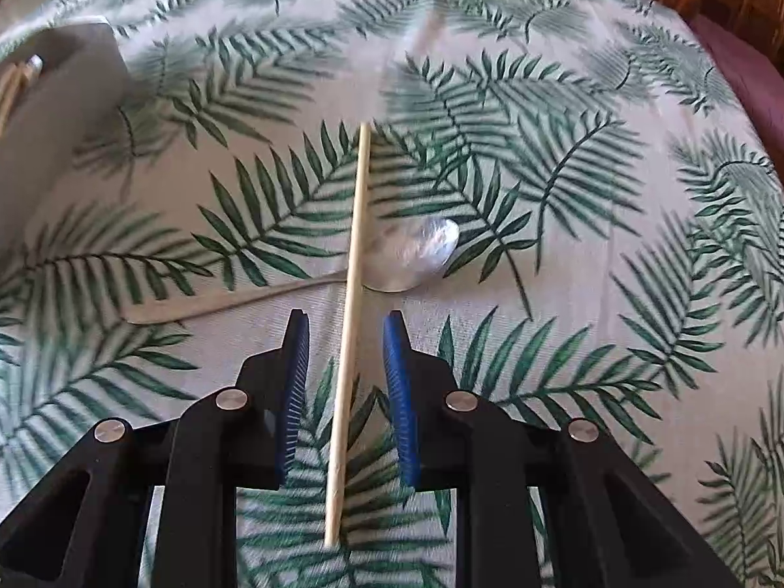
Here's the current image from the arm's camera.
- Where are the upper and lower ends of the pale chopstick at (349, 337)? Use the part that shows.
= (366, 123) and (329, 547)
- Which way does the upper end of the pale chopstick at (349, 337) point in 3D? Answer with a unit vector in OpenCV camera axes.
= [0.03, -0.92, 0.40]
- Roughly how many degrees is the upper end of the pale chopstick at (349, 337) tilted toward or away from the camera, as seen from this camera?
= 23° away
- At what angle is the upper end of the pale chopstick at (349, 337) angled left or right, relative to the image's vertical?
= 5° right
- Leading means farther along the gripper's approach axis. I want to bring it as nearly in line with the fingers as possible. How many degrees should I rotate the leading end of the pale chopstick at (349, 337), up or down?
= Turn it 42° down
